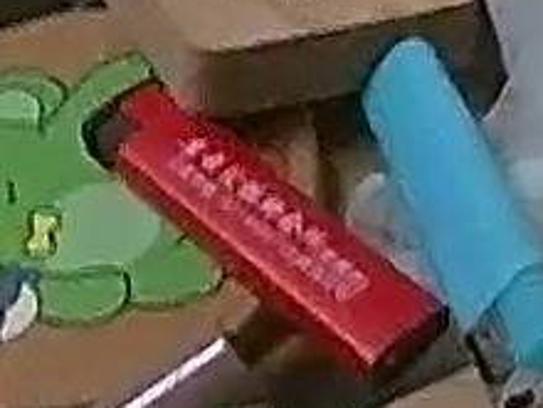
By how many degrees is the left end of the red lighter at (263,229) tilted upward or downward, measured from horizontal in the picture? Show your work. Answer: Ends: left (106,104); right (419,355)
Result: 39 degrees upward
